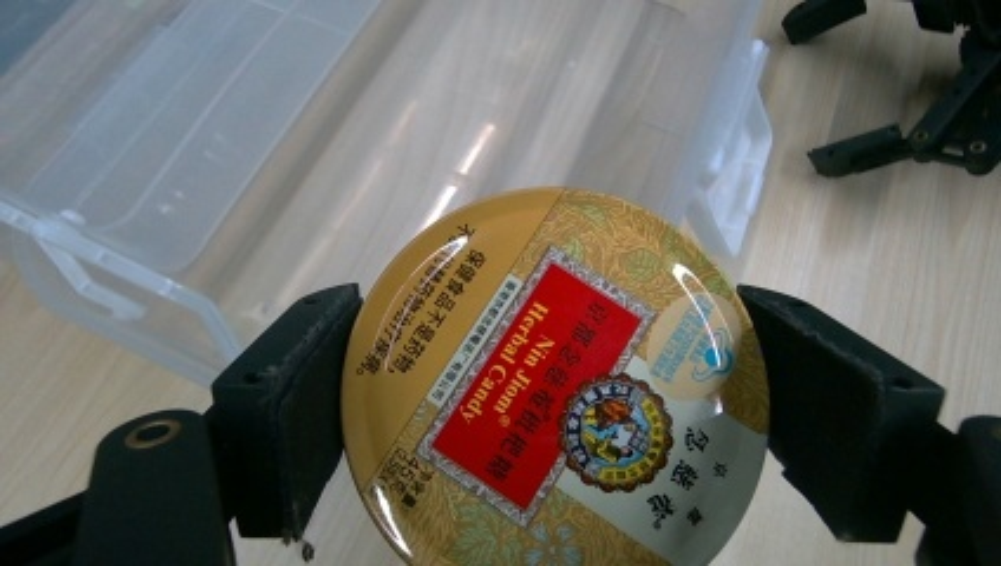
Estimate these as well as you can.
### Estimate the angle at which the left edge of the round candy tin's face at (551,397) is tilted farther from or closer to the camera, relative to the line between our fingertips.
Closer to the camera by 1°

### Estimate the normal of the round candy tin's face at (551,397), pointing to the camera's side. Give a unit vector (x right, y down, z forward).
x=0.02, y=-0.15, z=-0.99

